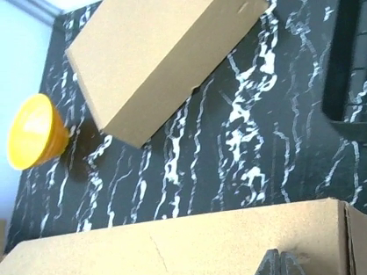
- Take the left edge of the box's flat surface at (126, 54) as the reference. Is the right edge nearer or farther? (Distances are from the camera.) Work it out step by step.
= Normal (right, down, forward): [-0.68, -0.31, -0.67]
Result: Nearer
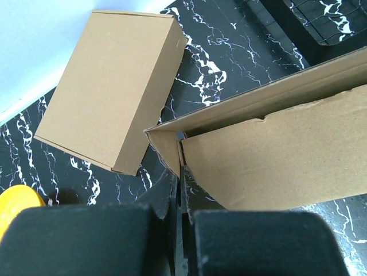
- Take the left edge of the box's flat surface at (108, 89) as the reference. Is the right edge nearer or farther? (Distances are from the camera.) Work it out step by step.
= Normal (right, down, forward): [-0.32, -0.25, -0.92]
Result: Nearer
